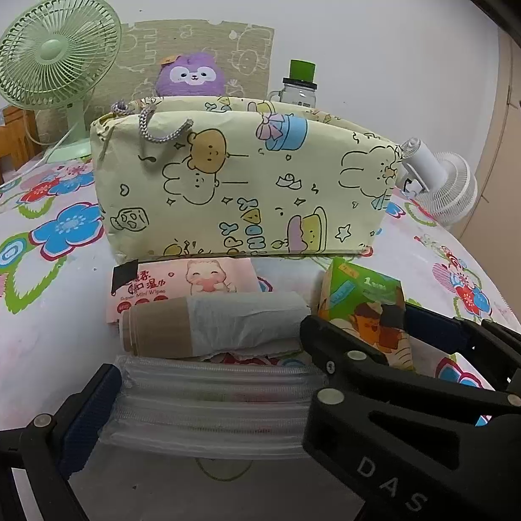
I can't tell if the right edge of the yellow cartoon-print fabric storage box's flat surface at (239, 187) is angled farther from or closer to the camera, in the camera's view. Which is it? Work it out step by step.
Normal (right, down, forward): x=0.25, y=0.67, z=-0.70
Result: farther from the camera
